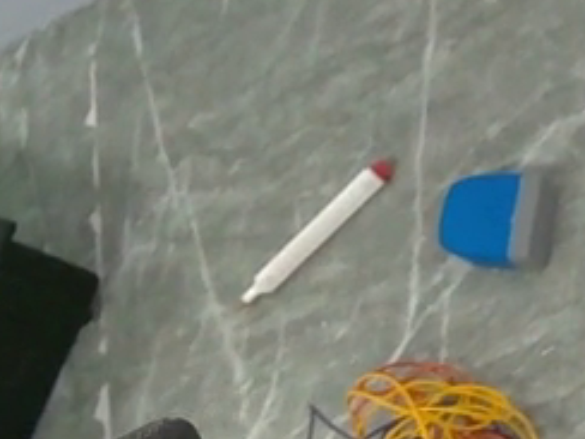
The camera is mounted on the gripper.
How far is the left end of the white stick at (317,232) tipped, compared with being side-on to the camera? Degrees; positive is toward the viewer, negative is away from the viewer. -12
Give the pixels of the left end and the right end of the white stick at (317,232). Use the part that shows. (243,303) and (390,162)
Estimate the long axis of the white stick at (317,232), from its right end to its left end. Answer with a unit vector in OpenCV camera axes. x=-0.69, y=0.69, z=0.22
